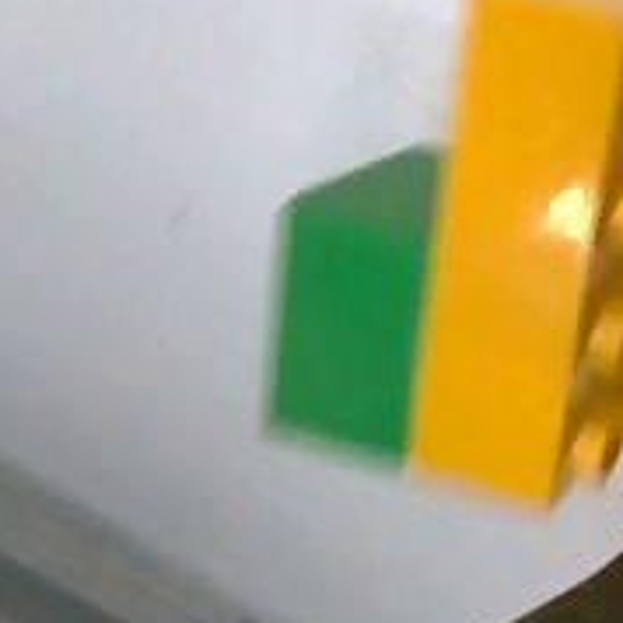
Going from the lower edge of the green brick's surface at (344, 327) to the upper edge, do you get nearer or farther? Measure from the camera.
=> Nearer
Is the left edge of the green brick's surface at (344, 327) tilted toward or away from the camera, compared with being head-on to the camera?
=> Away
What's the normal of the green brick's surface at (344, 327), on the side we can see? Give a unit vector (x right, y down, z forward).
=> x=-0.52, y=0.29, z=-0.80
